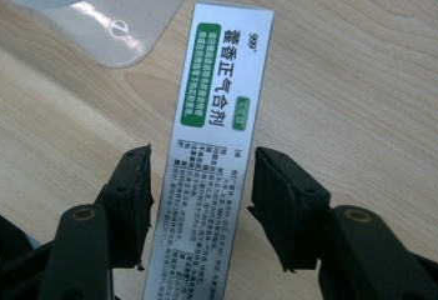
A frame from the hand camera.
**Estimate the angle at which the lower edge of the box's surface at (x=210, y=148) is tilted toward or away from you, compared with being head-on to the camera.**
1 degree away

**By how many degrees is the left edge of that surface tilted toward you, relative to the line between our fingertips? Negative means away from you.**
-8

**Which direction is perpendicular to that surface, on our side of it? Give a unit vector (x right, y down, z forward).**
x=0.01, y=0.03, z=-1.00

